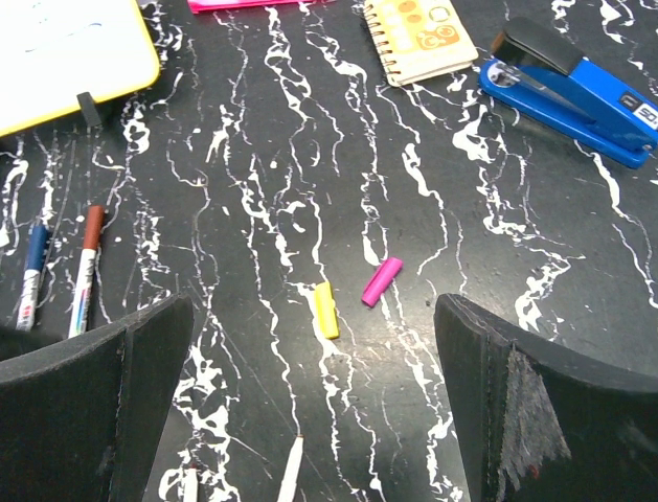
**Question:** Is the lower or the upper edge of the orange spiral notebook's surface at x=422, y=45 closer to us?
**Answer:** the lower edge

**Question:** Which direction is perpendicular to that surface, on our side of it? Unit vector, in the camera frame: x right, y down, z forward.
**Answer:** [-0.12, -0.32, -0.94]

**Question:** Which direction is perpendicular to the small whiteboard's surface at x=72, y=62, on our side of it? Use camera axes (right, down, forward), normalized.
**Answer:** [0.03, 0.16, -0.99]

